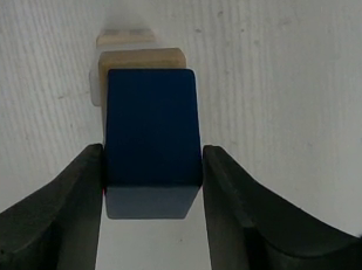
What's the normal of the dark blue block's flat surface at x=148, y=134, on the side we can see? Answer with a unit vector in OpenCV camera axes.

x=0.09, y=-0.37, z=-0.93

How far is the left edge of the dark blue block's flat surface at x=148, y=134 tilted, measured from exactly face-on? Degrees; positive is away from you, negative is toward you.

-1

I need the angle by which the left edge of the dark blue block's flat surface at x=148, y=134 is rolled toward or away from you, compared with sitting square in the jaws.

3° toward me

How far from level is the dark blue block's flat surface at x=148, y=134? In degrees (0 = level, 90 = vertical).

41°

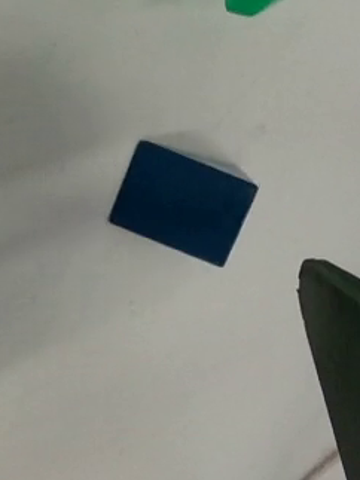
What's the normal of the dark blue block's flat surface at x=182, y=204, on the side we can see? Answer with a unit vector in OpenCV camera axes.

x=0.10, y=0.30, z=-0.95

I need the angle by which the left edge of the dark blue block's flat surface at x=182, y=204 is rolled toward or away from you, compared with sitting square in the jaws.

2° toward me

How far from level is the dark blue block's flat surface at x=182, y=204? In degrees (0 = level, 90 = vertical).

42°

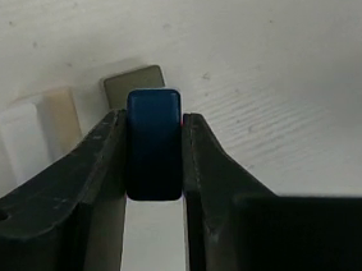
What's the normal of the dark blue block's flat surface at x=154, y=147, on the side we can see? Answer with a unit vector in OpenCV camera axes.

x=0.09, y=-0.05, z=-0.99

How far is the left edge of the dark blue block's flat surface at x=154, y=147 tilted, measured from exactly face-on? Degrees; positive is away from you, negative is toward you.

-2

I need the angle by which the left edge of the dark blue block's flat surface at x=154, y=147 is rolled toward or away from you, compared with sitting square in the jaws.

4° toward me

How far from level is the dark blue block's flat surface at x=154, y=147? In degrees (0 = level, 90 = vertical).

12°

